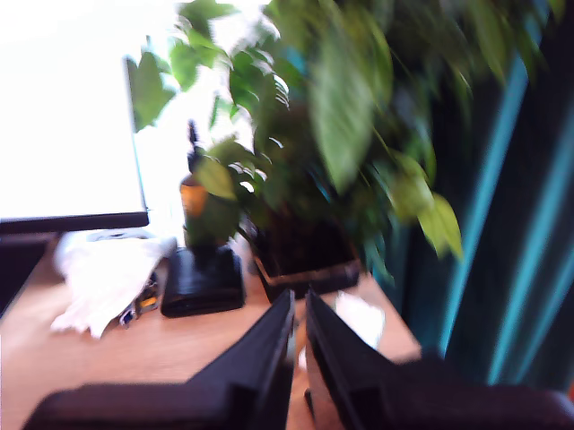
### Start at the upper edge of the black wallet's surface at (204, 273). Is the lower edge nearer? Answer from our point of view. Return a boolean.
true

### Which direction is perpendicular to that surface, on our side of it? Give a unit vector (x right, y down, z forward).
[0.04, -0.87, -0.50]

